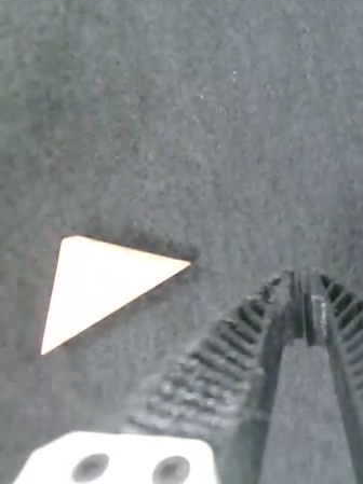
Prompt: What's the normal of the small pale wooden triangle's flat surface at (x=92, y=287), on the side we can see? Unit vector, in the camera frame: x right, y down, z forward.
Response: [-0.30, 0.12, -0.95]

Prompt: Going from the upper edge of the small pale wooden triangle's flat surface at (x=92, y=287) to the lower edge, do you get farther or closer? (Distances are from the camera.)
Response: farther

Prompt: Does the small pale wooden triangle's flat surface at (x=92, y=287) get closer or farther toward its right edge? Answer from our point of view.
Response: closer

